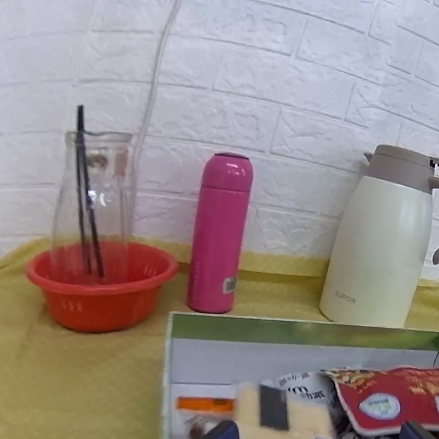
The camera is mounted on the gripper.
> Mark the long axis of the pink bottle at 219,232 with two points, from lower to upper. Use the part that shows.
208,312 and 234,153
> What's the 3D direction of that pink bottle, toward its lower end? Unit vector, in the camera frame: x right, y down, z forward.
(-0.15, 0.98, 0.13)
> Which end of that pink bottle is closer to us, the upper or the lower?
the upper end
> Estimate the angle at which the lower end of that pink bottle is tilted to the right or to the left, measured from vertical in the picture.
to the left by 9 degrees
